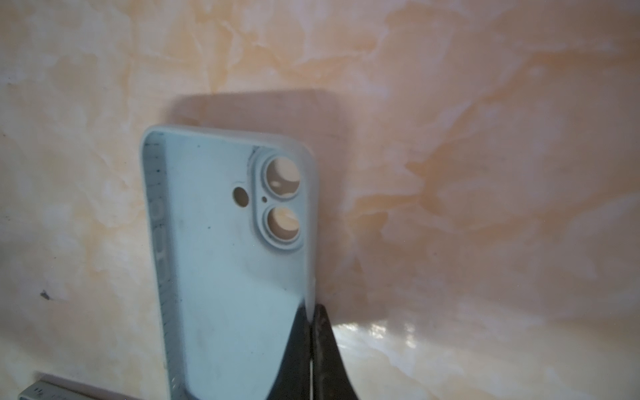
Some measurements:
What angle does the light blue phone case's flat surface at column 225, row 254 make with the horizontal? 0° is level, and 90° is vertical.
2 deg

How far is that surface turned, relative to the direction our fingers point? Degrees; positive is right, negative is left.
-16

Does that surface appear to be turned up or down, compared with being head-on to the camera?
down

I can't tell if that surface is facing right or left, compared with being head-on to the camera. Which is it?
left

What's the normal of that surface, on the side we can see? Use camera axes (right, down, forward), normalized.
x=-0.24, y=0.28, z=-0.93

